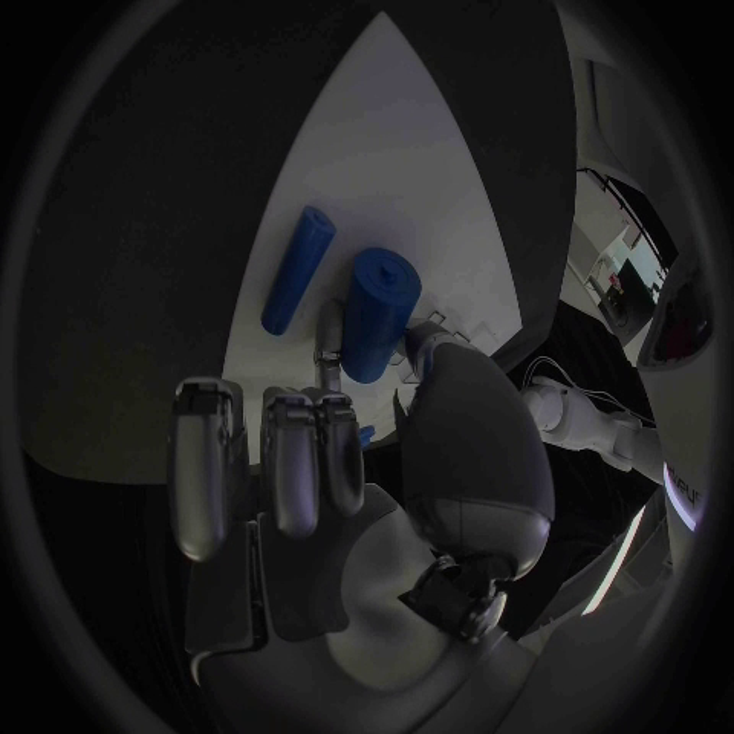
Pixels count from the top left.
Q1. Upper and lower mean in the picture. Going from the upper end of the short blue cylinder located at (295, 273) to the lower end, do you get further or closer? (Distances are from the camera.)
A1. Further.

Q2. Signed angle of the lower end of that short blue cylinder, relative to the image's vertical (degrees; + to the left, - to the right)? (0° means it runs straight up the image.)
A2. 24

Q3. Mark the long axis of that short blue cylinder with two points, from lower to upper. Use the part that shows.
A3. (271, 333) and (323, 214)

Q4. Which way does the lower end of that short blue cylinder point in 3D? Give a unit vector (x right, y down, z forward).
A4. x=-0.60, y=0.56, z=0.57

